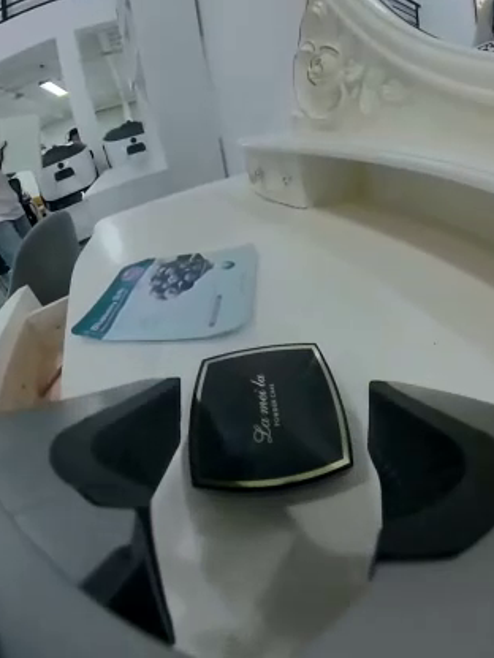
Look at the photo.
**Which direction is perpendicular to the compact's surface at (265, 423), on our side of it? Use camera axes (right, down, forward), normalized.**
[-0.13, -0.67, -0.73]

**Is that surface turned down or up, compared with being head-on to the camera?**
Up.

